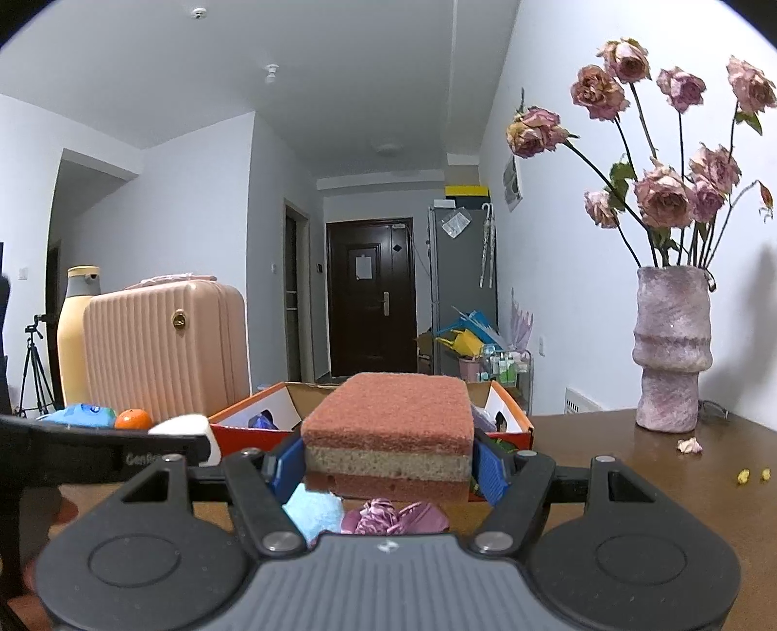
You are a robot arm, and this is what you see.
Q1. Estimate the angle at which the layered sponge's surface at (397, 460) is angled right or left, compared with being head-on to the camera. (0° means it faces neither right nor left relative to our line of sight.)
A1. left by 4 deg

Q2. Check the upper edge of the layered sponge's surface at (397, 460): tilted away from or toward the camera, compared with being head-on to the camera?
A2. toward the camera

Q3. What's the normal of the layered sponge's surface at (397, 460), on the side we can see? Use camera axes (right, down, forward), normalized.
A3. (-0.09, 0.07, -0.99)

